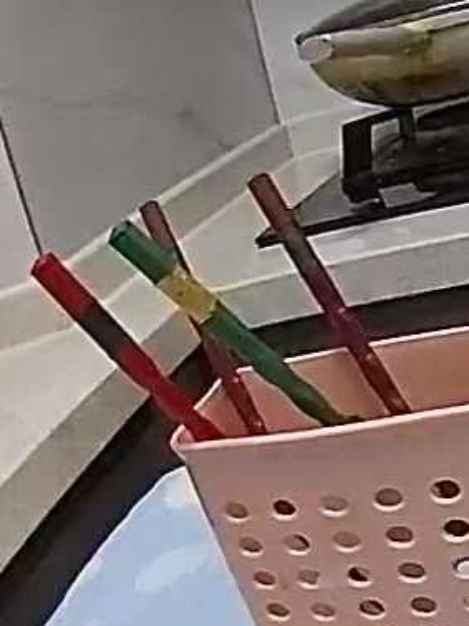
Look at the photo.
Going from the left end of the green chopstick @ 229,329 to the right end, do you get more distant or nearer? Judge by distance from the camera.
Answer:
More distant
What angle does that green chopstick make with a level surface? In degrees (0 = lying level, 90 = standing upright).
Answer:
62 degrees
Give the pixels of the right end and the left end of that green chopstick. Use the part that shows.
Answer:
345,431 and 115,227
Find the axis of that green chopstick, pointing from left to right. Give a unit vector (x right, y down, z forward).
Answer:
(0.71, 0.63, 0.31)
